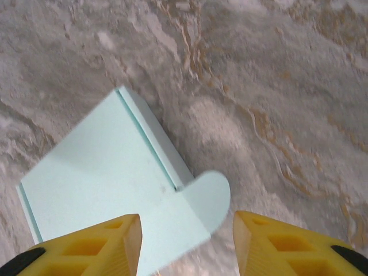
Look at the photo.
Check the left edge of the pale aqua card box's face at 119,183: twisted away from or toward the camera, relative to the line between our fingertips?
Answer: away
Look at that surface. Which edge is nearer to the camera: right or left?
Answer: right
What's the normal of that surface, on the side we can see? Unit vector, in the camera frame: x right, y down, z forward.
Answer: x=-0.37, y=-0.09, z=-0.93
